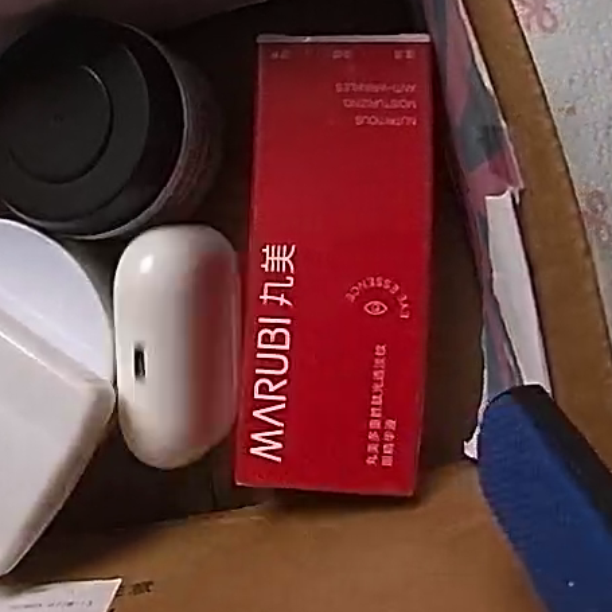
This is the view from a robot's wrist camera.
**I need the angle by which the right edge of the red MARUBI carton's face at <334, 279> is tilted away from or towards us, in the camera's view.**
2° towards.

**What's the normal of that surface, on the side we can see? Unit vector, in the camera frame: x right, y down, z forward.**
[-0.07, 0.02, -1.00]

